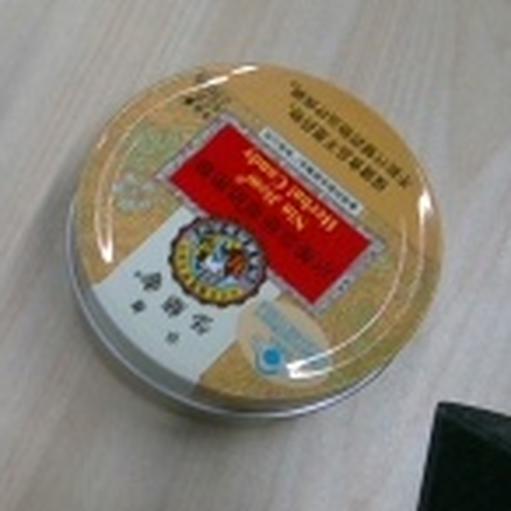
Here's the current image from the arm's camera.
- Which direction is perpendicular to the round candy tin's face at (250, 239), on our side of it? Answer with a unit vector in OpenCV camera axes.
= x=0.26, y=-0.42, z=-0.87
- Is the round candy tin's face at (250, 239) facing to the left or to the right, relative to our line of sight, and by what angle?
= 17 degrees right.
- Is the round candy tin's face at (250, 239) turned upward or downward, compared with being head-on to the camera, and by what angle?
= 27 degrees up.
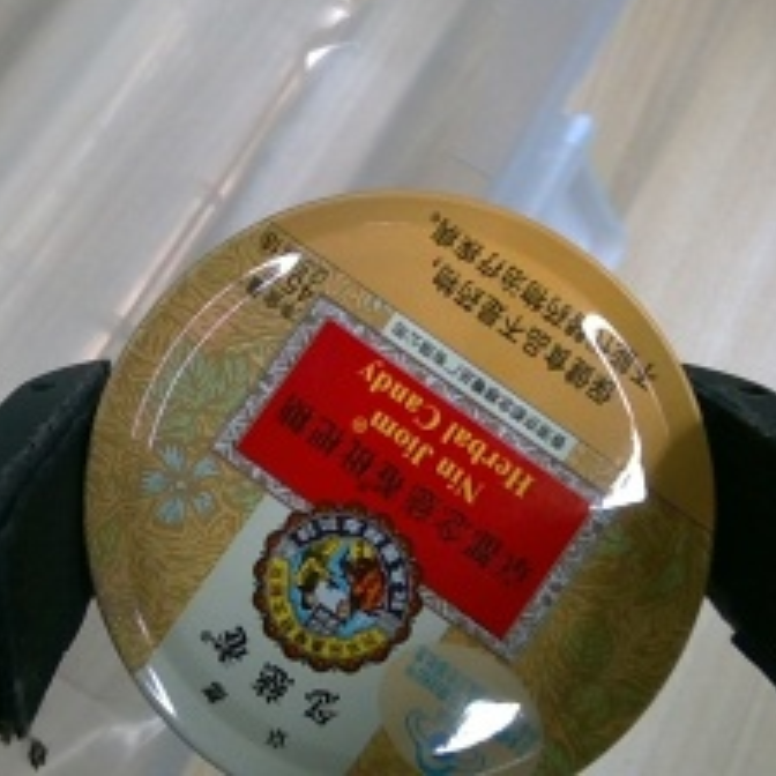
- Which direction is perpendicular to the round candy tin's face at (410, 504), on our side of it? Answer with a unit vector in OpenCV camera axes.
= x=0.09, y=-0.03, z=-1.00
